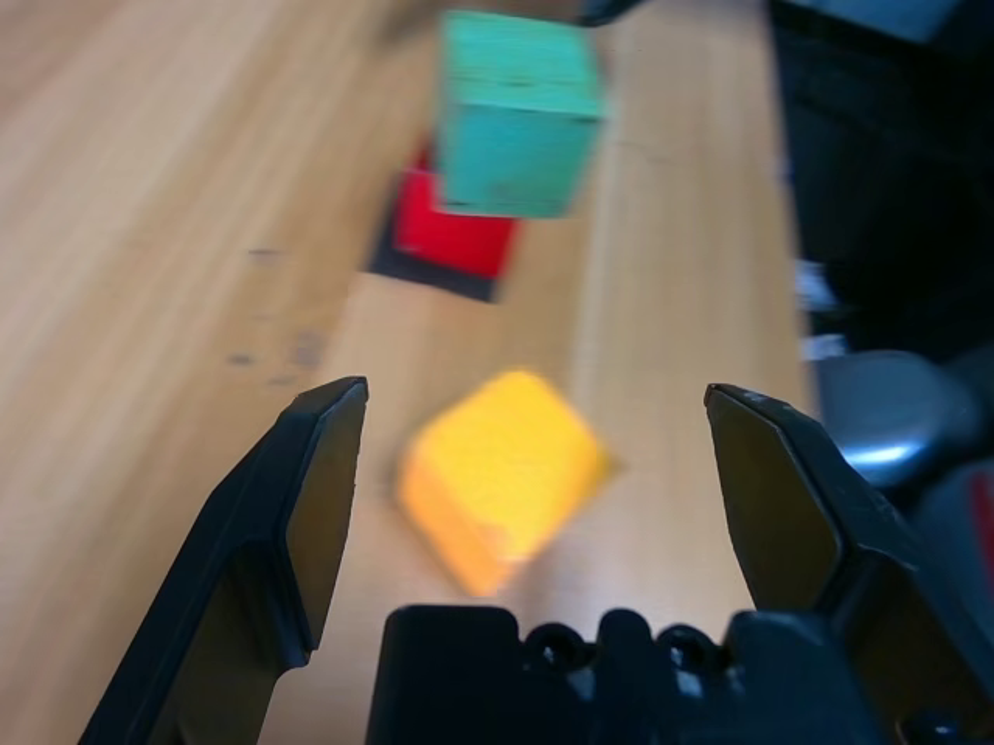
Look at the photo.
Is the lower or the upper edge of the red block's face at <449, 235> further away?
the lower edge
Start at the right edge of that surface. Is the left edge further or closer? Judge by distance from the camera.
further
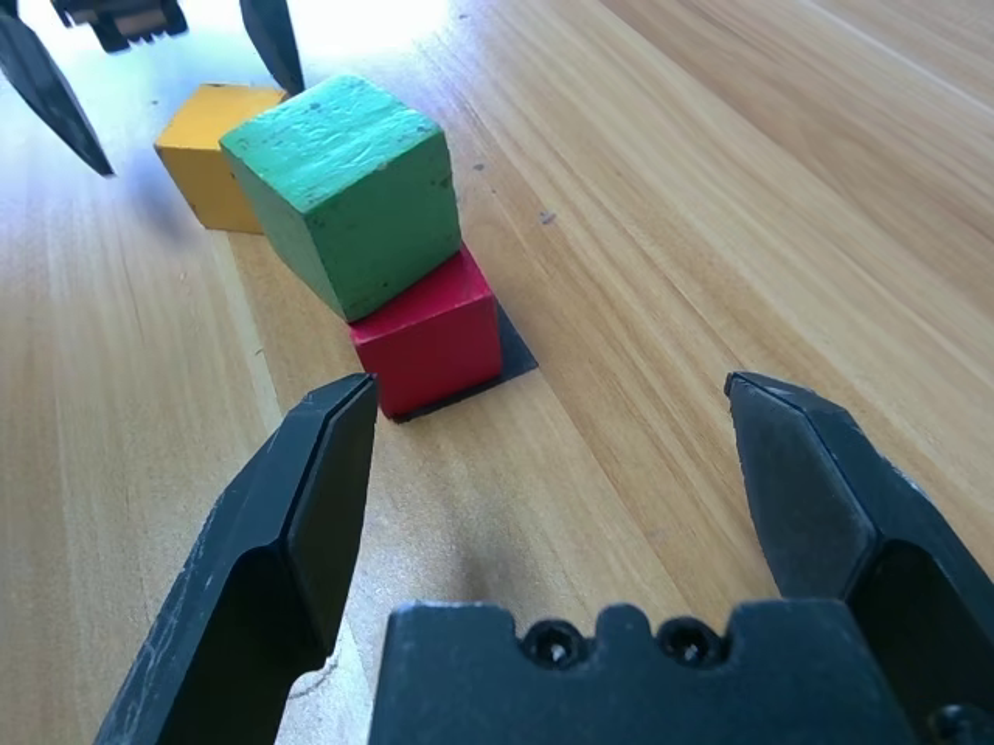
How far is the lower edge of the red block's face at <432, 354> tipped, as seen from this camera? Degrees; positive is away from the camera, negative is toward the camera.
48
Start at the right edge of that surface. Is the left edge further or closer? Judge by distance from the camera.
closer
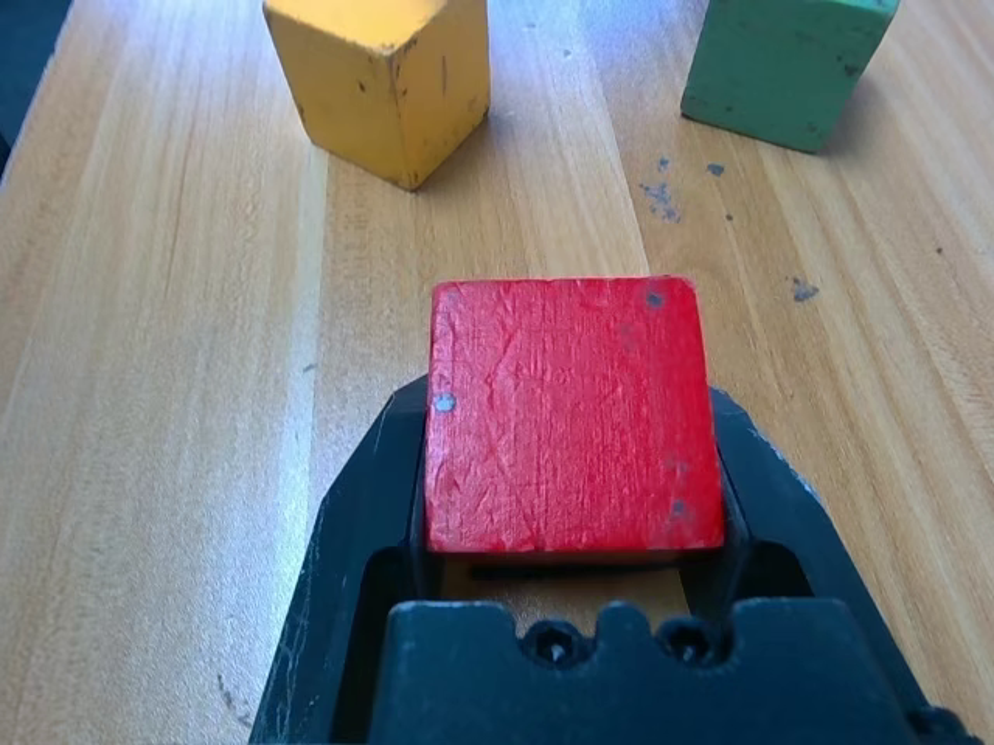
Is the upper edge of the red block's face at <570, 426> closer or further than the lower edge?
further
